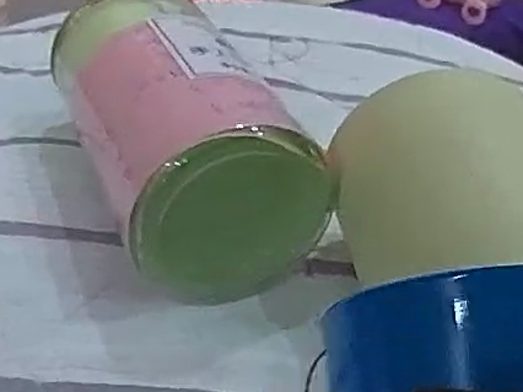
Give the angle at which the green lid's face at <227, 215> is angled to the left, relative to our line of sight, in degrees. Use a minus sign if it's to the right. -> -22
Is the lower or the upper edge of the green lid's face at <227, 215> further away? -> The lower edge.
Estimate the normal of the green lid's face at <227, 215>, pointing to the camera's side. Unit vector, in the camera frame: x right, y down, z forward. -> (0.35, 0.53, -0.78)
